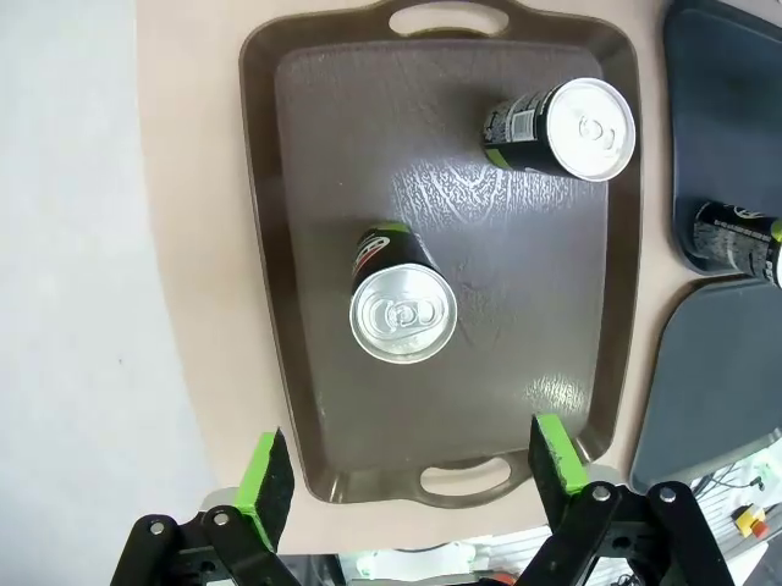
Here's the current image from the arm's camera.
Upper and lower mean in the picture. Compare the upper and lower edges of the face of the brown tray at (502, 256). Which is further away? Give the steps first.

Normal (right, down, forward): x=0.08, y=0.31, z=-0.95
Result: the lower edge

